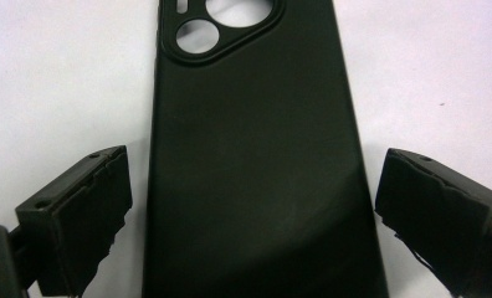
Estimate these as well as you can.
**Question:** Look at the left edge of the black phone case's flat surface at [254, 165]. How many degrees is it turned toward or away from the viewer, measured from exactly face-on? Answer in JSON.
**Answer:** {"direction": "toward", "degrees": 3}

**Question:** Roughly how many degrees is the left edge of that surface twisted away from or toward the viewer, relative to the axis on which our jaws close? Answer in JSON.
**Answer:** {"direction": "away", "degrees": 2}

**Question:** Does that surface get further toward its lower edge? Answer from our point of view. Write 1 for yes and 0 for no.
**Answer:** 0

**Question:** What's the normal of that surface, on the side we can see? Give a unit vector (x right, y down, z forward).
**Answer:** x=0.02, y=-0.26, z=-0.97

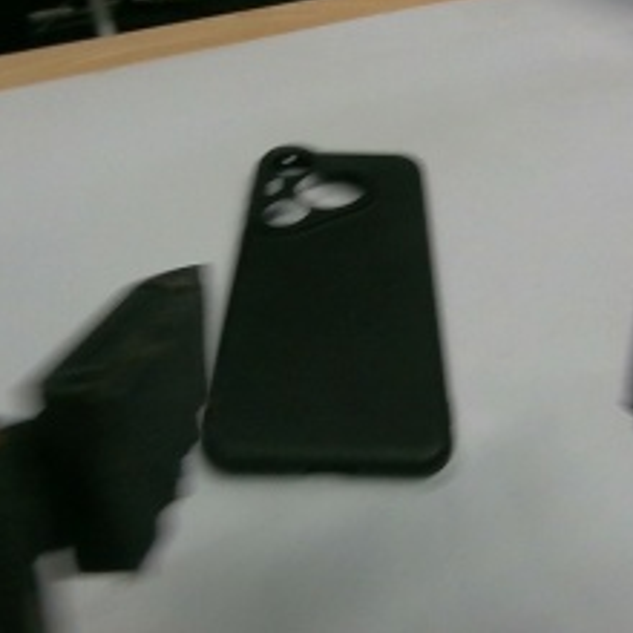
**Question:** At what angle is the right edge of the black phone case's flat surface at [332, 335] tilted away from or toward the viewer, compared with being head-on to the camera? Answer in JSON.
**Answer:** {"direction": "toward", "degrees": 1}

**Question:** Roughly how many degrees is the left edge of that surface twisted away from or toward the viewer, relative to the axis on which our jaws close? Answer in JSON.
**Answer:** {"direction": "toward", "degrees": 2}

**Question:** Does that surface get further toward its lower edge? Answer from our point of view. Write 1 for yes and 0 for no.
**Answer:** 0

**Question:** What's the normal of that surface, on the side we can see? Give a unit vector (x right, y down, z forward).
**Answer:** x=-0.03, y=-0.67, z=-0.74

